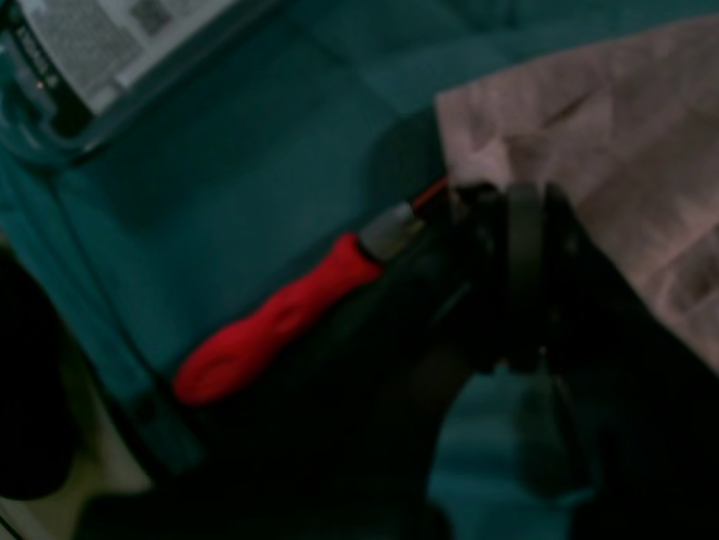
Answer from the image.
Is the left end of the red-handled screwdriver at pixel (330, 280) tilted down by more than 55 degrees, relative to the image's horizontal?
No.

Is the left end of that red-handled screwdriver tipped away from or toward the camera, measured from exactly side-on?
Away from the camera.

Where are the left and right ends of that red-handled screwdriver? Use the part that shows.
(179, 400) and (449, 186)

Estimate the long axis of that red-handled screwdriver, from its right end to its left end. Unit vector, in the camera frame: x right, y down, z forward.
(-0.70, 0.58, 0.40)

